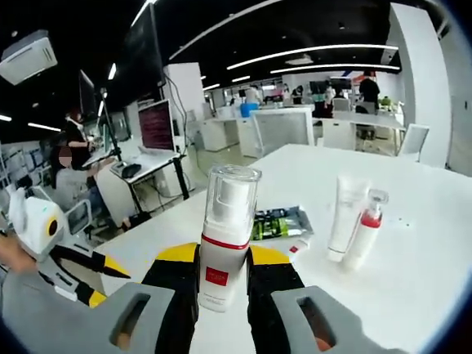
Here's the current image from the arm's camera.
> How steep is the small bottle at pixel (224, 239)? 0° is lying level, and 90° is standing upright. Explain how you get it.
Ends: upper (235, 165); lower (212, 310)
Axis, lower to upper (right, down, forward): x=0.13, y=-0.96, z=-0.24
Up: x=-0.14, y=-0.90, z=-0.41
Result: 71 deg.
